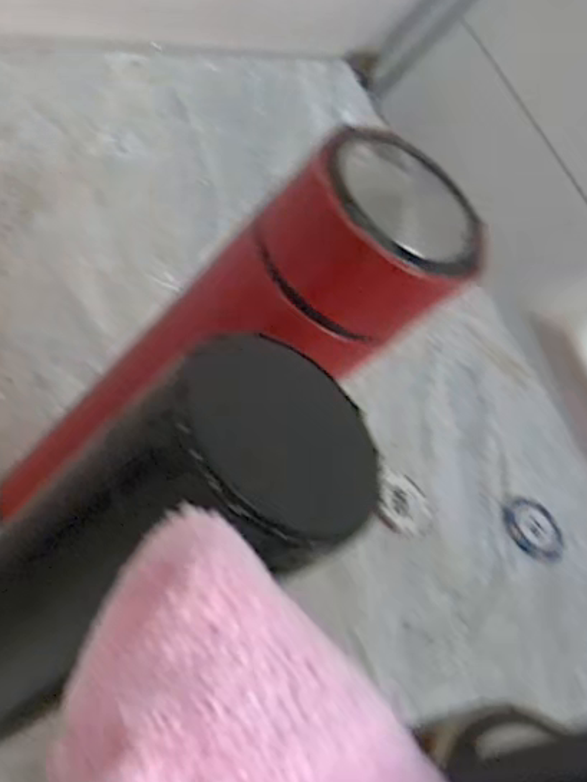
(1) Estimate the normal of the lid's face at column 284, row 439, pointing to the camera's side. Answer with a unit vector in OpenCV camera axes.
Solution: x=0.62, y=-0.52, z=-0.59
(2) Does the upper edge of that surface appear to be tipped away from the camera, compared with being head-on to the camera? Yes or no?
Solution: Yes.
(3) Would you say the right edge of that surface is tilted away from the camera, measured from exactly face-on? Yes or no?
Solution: Yes.
